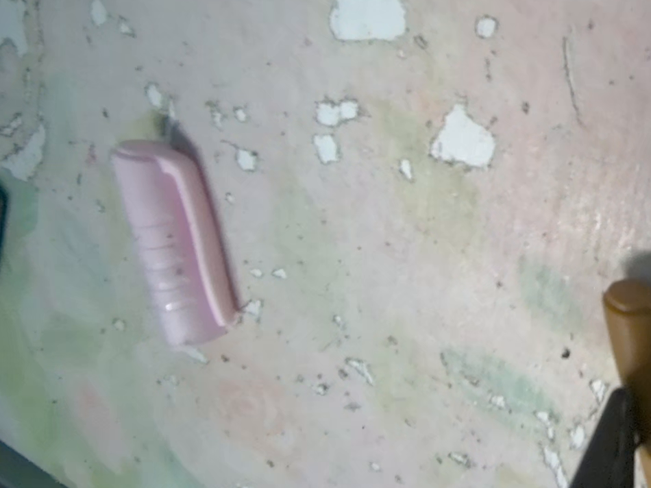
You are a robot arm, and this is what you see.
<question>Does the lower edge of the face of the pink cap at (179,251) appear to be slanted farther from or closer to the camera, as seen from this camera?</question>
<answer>Farther.</answer>
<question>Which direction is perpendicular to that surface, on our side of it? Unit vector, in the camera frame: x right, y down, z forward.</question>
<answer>(0.05, 0.34, -0.94)</answer>
